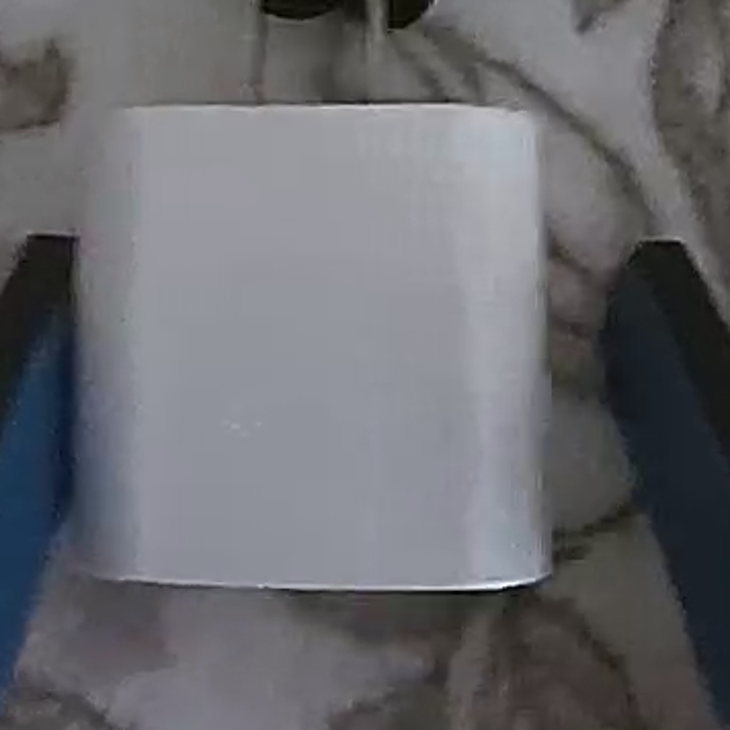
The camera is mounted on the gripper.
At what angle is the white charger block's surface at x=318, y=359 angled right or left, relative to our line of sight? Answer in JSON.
{"direction": "left", "degrees": 5}
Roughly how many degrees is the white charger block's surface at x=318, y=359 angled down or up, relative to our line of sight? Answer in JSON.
{"direction": "none", "degrees": 0}
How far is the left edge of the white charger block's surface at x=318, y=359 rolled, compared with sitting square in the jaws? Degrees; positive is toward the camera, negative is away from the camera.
-4
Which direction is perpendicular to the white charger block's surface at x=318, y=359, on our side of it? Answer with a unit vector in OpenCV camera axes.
(-0.04, 0.01, -1.00)
